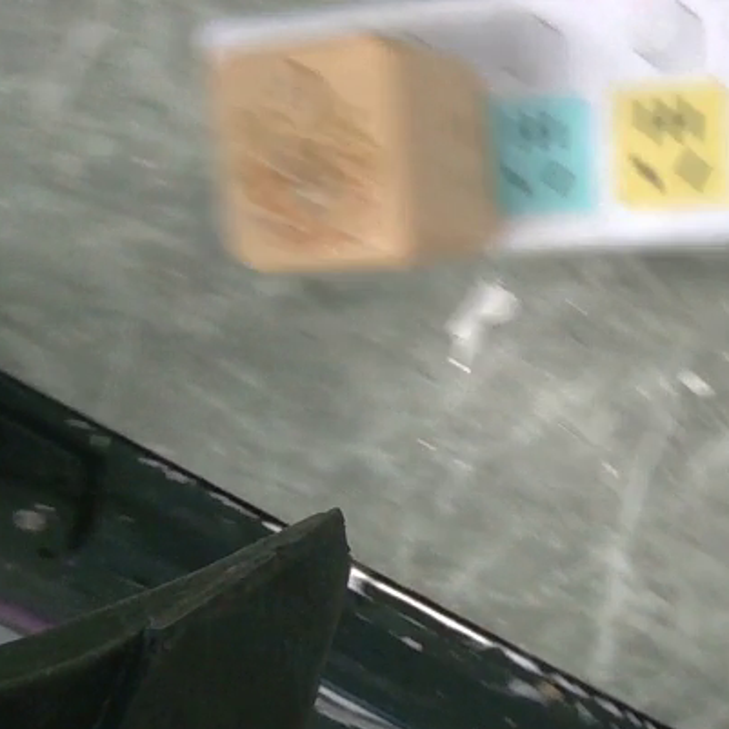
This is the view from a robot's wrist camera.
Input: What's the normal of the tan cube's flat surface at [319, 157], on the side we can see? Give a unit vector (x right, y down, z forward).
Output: (-0.49, 0.18, -0.85)
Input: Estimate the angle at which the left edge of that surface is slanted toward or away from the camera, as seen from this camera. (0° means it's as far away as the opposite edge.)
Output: 32° away from the camera
